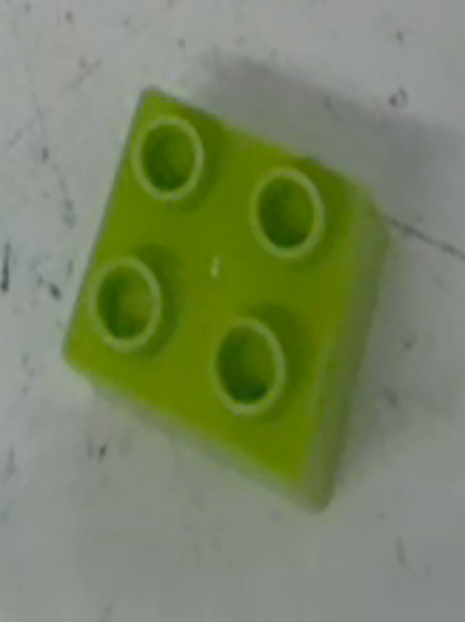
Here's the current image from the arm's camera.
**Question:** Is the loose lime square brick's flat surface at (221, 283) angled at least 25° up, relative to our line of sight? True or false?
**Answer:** False

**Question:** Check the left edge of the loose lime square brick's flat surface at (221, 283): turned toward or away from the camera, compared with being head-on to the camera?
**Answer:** Away

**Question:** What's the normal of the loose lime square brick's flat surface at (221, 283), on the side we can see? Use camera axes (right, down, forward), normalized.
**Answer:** x=-0.18, y=-0.24, z=-0.95

